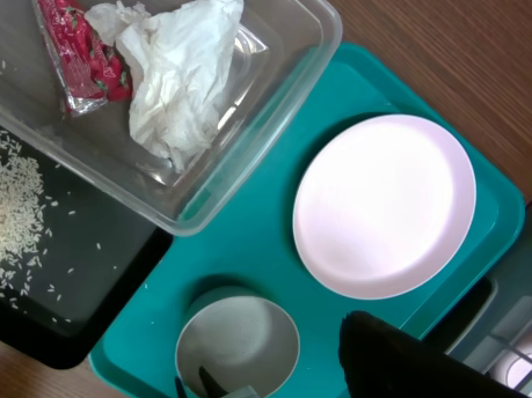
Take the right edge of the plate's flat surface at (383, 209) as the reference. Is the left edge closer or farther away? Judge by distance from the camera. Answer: closer
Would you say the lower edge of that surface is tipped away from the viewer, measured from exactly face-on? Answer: yep
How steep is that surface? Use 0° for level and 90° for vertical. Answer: 0 deg
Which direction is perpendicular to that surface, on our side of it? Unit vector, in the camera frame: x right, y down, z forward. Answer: [0.32, 0.24, -0.92]
